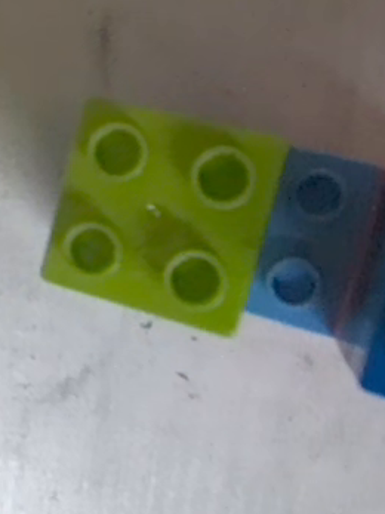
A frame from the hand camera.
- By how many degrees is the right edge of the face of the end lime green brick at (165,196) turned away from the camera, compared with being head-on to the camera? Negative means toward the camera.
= -1
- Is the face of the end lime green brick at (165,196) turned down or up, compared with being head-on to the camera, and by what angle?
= 2° down.
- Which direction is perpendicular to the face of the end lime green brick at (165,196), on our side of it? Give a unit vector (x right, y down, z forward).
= (0.01, 0.08, -1.00)
